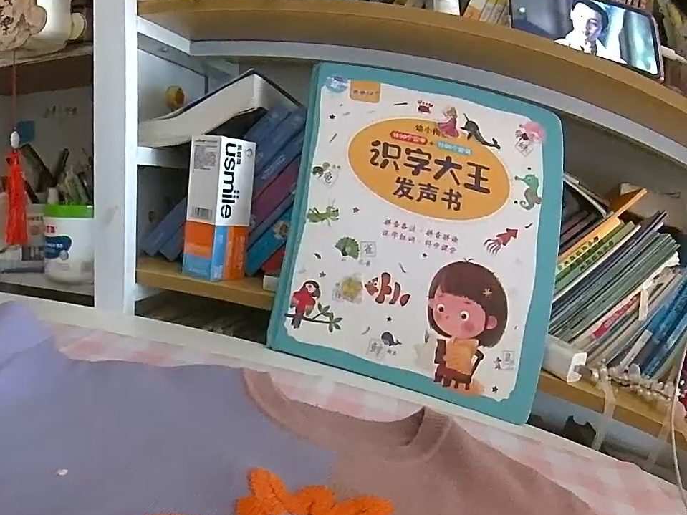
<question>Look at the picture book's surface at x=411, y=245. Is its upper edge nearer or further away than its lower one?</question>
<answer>Further away</answer>
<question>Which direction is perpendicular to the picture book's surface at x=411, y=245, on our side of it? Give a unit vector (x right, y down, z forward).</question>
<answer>[-0.10, -0.20, -0.97]</answer>
